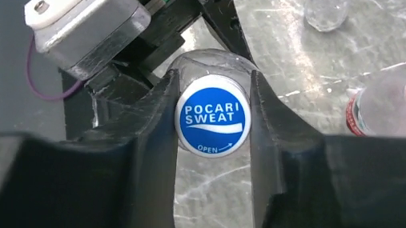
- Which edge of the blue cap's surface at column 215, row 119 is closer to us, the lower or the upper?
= upper
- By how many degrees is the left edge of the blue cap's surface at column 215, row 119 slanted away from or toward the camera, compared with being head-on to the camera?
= away by 5°
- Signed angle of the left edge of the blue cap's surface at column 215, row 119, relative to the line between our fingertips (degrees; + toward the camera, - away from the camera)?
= -2
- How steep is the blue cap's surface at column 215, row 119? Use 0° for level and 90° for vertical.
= 18°
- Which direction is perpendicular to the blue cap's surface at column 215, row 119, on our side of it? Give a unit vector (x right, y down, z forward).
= x=-0.12, y=0.18, z=-0.98
